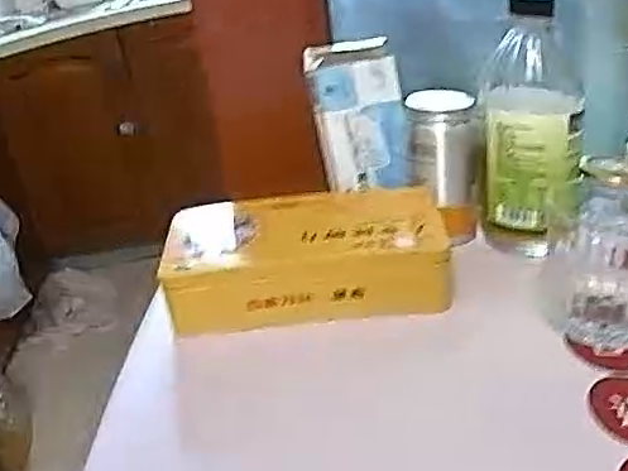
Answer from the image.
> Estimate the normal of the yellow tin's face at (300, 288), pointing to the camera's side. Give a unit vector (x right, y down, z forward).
[0.01, 0.32, -0.95]
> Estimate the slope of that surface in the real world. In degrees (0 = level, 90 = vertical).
82 deg.
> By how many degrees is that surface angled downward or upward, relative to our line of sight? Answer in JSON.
{"direction": "down", "degrees": 22}
